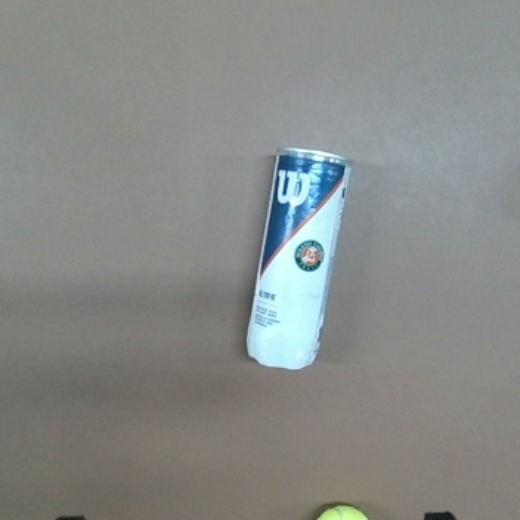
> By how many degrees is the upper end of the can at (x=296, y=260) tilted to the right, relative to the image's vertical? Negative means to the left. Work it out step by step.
Ends: upper (x=316, y=151); lower (x=276, y=366)
Result: 11
